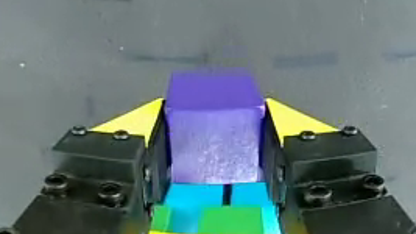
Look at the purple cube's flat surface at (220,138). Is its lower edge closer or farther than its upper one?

Farther

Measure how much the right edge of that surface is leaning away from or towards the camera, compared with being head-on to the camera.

4° away from the camera

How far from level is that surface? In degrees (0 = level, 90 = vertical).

17°

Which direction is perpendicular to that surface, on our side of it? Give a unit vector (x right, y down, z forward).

(0.01, 0.57, -0.82)

